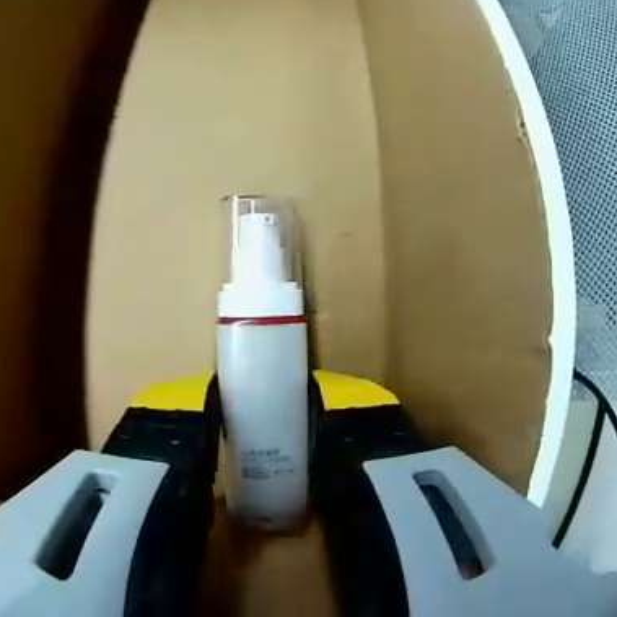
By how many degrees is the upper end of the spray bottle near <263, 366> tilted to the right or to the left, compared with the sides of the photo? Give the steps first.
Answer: Ends: upper <259, 195>; lower <268, 531>
Result: 2° left.
